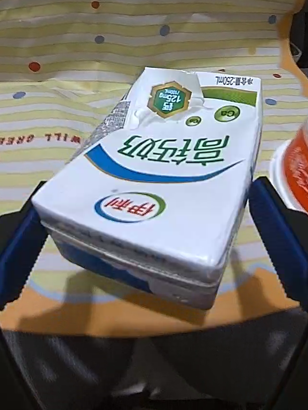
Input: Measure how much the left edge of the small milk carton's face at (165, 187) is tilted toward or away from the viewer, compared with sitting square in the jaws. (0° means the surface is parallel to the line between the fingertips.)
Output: Away from the viewer by 5 degrees.
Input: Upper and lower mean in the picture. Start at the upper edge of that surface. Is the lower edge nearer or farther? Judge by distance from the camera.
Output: Nearer.
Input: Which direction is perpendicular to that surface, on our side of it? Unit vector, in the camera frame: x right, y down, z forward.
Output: [-0.07, -0.70, -0.71]
